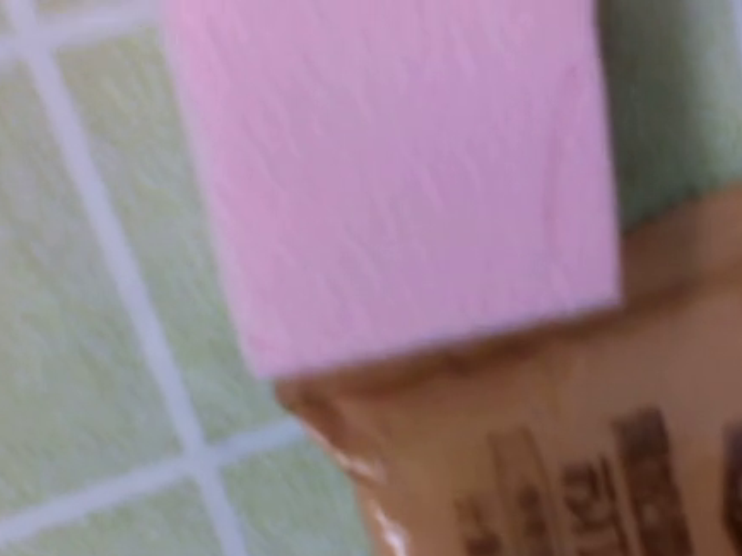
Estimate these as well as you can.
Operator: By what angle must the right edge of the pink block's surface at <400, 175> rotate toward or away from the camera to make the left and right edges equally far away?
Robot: turn it toward the camera by 13 deg
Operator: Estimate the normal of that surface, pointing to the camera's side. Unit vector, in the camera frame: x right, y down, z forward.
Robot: [0.20, 0.11, -0.97]
